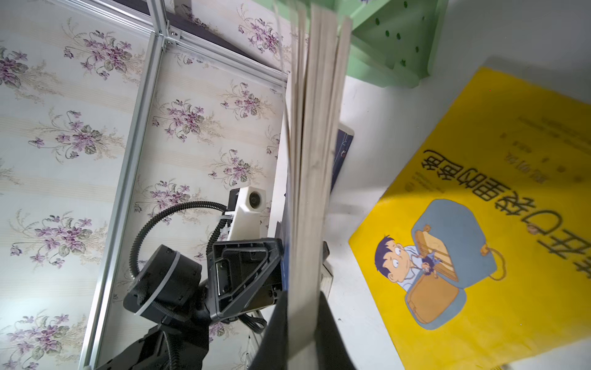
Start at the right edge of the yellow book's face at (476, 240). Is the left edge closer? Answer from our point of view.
No
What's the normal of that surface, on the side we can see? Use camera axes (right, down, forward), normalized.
(-0.91, -0.09, -0.41)
